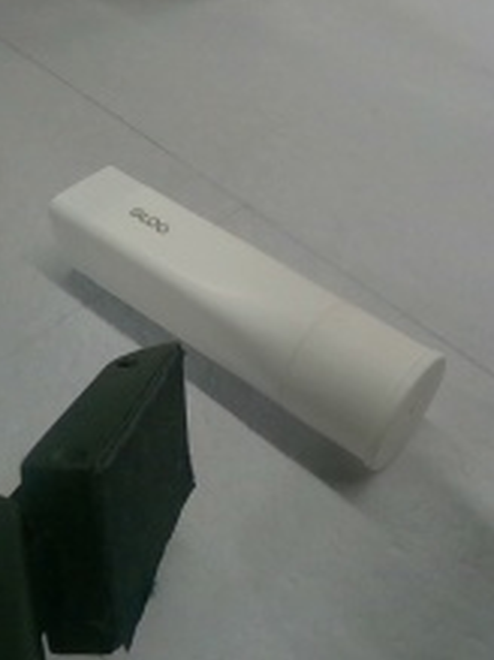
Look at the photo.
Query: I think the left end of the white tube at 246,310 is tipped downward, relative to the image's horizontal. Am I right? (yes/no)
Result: no
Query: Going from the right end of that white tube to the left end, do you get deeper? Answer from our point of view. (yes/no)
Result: yes
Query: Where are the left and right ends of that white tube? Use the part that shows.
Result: 58,194 and 419,418
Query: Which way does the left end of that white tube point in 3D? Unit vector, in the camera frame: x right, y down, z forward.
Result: [-0.74, -0.47, 0.48]
